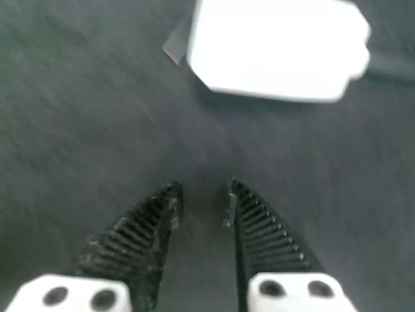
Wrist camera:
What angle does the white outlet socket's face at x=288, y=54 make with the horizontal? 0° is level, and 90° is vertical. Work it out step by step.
Normal (right, down, forward): [0.01, 0.40, -0.92]
Up: [0.00, 0.43, -0.90]
Result: 2°.

